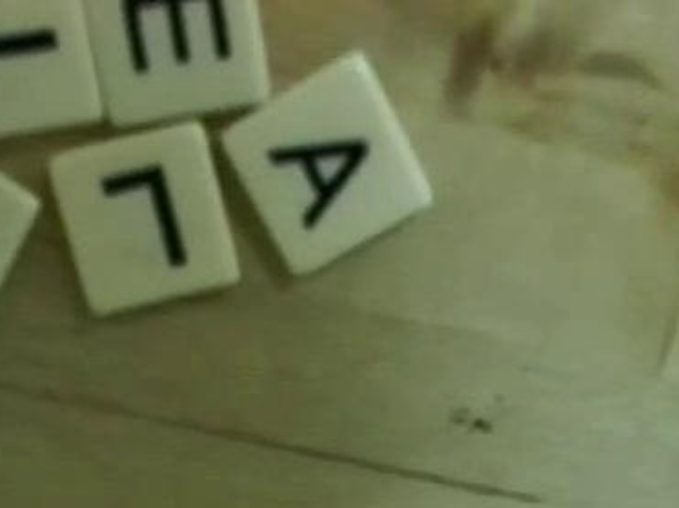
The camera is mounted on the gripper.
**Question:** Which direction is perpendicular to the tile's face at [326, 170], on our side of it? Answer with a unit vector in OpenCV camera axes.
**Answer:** x=0.02, y=0.06, z=-1.00

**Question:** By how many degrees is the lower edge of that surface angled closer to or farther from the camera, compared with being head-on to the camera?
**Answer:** 0°

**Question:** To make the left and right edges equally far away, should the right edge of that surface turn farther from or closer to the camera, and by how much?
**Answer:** turn it 1° closer to the camera

